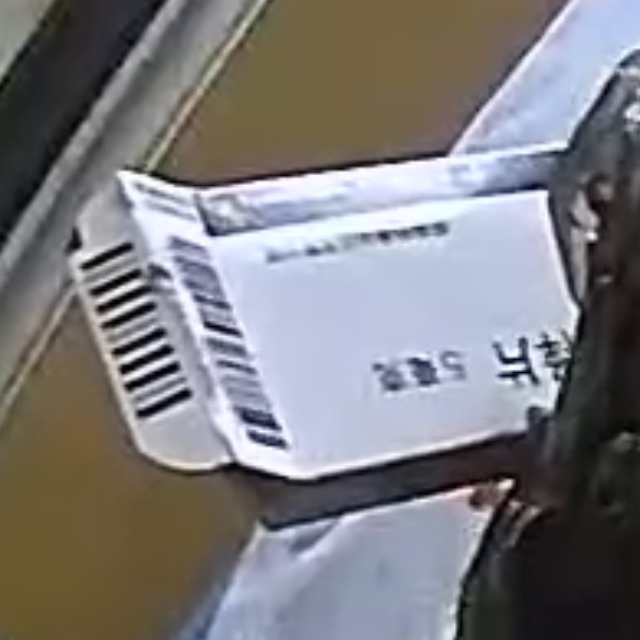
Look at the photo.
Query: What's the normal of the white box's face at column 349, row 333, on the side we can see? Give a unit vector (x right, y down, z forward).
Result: (0.16, -0.64, -0.76)
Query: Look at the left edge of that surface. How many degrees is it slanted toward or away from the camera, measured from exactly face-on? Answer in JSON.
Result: {"direction": "toward", "degrees": 12}
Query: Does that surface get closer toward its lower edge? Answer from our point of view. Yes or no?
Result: yes
